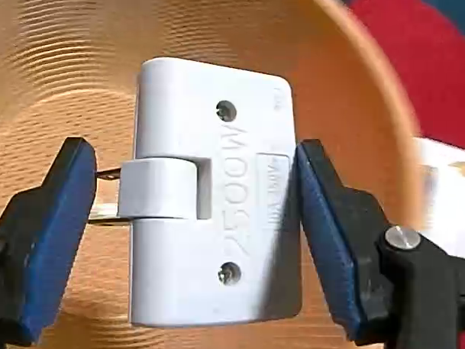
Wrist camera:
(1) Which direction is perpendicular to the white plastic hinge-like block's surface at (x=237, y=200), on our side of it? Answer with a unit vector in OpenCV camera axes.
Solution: [0.41, -0.07, -0.91]
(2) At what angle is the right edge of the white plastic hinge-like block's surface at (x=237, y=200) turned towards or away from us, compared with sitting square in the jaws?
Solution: Away by 19°.
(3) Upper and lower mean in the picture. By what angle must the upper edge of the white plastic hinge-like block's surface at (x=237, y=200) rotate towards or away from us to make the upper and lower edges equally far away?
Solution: Turn it towards us by 1°.
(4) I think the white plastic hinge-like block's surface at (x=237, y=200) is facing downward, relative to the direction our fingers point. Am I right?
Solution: No.
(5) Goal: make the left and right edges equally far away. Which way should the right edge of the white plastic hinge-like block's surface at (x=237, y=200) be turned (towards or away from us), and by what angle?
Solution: Turn it towards us by 25°.
